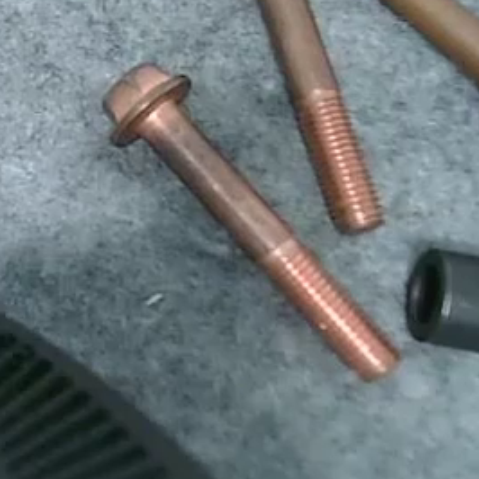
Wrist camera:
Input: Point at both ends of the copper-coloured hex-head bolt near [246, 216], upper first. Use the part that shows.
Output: [121, 78] and [388, 373]
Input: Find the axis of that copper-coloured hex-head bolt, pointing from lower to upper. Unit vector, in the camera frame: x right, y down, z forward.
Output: [-0.64, -0.76, 0.03]
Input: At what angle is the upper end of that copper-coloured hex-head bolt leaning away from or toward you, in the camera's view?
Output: away by 3°
